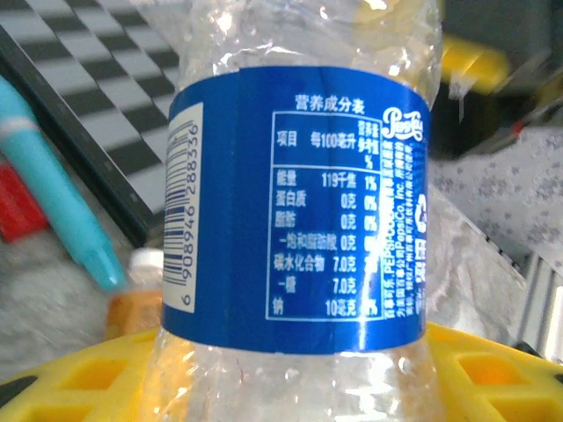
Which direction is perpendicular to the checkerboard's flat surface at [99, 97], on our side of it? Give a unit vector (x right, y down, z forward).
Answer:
[0.39, -0.53, -0.75]
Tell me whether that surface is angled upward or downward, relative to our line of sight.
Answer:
up
